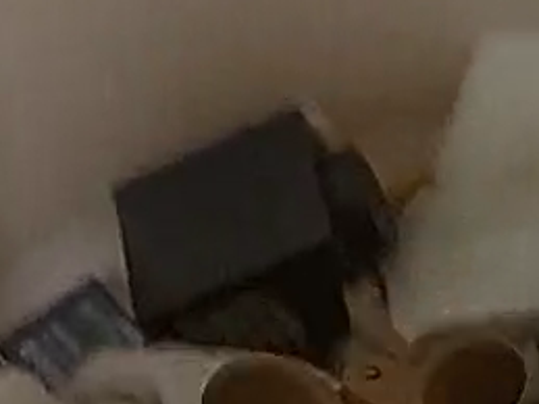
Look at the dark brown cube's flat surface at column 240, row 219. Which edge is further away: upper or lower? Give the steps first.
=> Normal (right, down, forward): [-0.40, -0.49, -0.77]
Result: The upper edge
